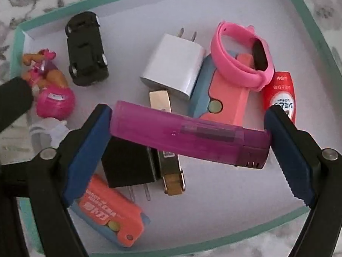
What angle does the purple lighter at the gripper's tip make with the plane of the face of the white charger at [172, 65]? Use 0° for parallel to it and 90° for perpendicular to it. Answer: 5°
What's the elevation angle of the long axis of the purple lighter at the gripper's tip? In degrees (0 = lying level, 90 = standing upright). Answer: 3°
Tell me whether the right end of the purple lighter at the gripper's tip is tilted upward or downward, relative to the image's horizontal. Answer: down
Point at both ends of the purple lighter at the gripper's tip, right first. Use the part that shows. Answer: [268, 152] and [112, 115]
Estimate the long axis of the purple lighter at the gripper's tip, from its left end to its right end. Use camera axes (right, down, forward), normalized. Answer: [0.95, 0.25, -0.18]
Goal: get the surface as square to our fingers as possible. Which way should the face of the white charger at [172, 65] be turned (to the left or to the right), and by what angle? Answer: turn it right by 1°
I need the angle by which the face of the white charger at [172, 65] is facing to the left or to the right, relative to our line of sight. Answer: left by 4°
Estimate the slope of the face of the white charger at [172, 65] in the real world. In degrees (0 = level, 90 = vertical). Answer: 2°
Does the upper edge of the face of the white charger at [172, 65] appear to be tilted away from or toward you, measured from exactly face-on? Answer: away
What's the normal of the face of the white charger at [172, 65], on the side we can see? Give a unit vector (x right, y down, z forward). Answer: [-0.07, -0.11, -0.99]
